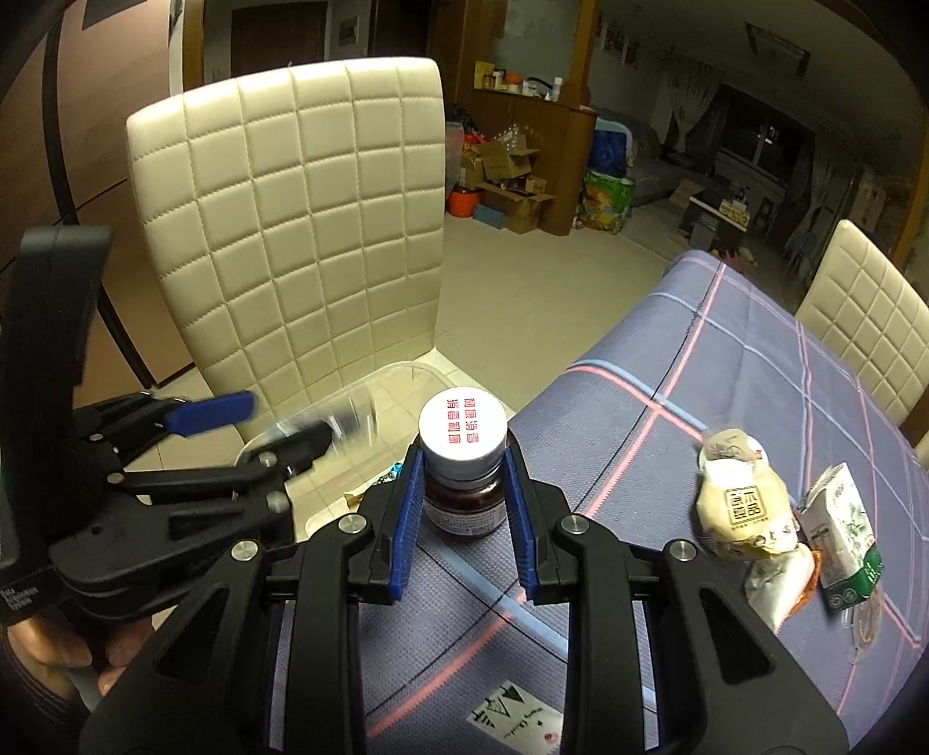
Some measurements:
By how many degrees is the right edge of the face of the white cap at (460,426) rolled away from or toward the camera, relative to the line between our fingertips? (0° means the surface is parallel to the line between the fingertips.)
Toward by 2°.
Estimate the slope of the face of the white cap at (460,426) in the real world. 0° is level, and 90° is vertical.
8°.
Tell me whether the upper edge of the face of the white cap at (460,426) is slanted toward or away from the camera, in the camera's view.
Away.
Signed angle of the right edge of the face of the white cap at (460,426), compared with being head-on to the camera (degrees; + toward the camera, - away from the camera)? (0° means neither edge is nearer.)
3
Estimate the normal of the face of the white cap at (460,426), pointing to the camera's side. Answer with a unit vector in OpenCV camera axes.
[-0.04, -0.66, -0.75]
